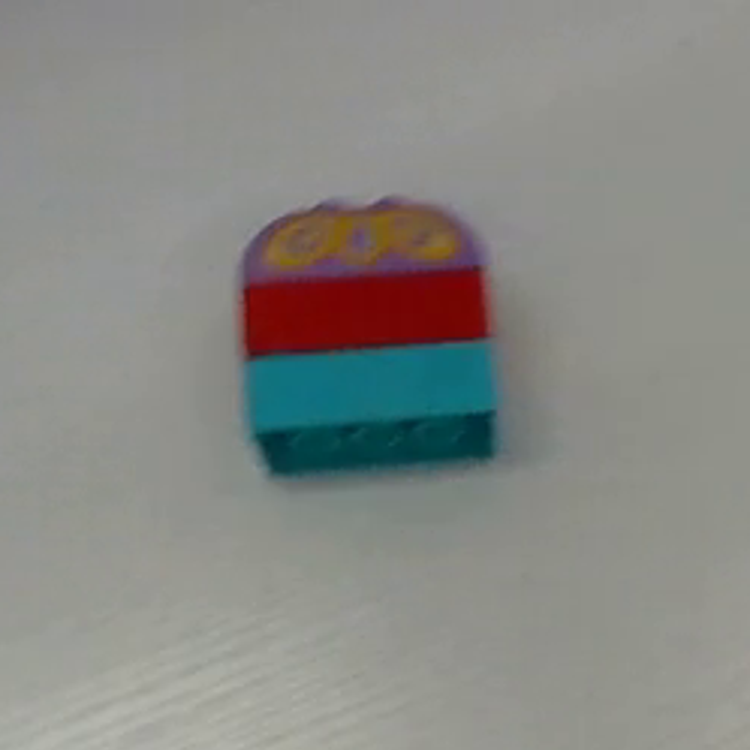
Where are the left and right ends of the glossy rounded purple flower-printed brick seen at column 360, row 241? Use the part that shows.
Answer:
column 238, row 253 and column 481, row 230
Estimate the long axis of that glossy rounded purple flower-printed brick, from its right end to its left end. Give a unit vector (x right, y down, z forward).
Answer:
[-0.99, 0.11, 0.02]
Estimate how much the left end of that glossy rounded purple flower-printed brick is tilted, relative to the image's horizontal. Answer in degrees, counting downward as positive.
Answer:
5
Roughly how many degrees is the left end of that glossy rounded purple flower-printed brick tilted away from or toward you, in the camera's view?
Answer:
Away by 1 degree
